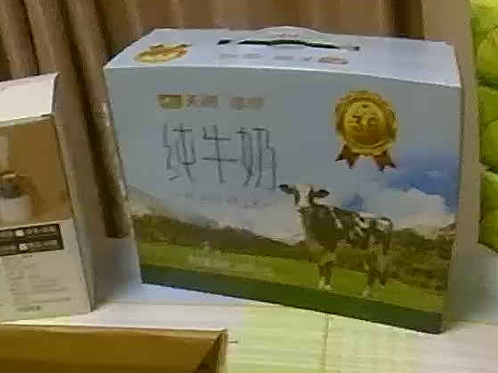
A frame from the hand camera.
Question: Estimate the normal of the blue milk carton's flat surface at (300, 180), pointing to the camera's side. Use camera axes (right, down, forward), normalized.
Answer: [-0.25, 0.39, -0.89]

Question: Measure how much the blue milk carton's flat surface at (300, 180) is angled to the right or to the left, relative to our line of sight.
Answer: Left by 11°

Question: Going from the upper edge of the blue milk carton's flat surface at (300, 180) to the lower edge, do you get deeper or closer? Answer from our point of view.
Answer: Deeper

